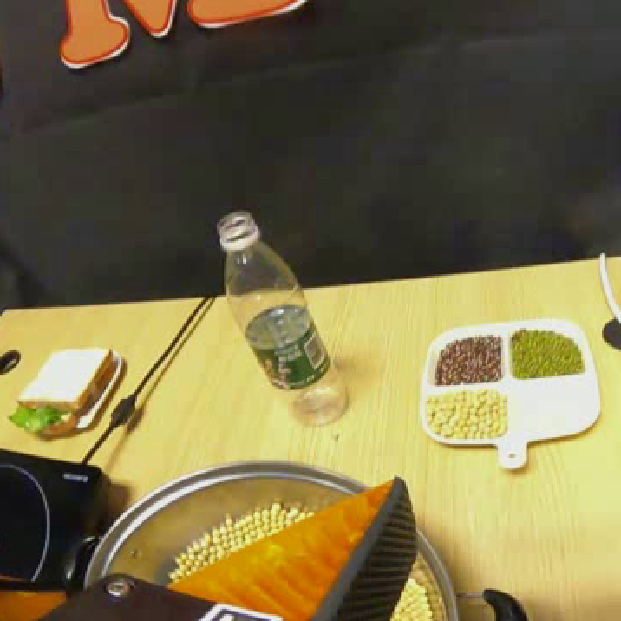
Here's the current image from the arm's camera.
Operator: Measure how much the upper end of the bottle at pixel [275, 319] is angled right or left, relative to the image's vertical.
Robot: left by 27 degrees
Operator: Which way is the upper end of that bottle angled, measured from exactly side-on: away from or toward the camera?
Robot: toward
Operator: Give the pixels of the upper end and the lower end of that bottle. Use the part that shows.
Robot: [228, 214] and [332, 421]
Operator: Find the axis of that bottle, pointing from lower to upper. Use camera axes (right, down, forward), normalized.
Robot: [-0.35, -0.83, -0.43]
